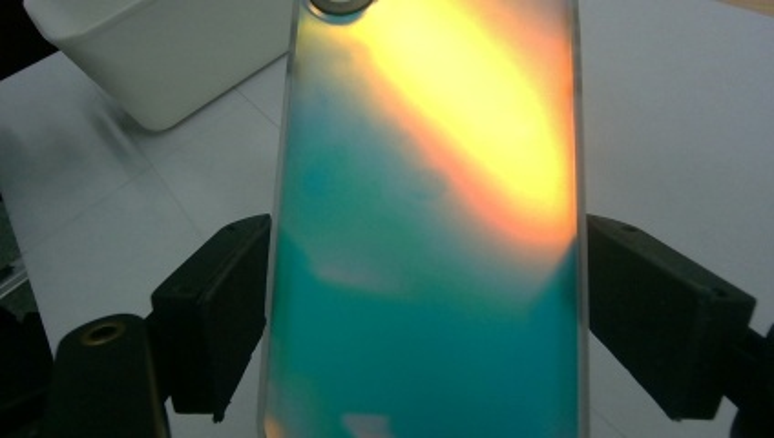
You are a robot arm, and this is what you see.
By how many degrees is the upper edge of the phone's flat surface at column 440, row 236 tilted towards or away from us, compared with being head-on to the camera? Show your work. Normal (right, down, forward): (-0.06, -0.10, -0.99)
Result: away by 3 degrees
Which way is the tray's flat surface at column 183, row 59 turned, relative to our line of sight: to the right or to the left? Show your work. Normal (right, down, forward): (0.62, 0.66, -0.42)
Result: right
